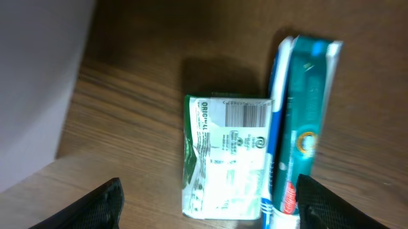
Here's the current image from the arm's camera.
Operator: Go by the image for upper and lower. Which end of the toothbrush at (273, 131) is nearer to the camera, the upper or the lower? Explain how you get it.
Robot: Ends: upper (283, 37); lower (262, 228)
Axis, lower to upper (right, down, forward): x=0.04, y=-0.98, z=-0.18
Result: The upper end
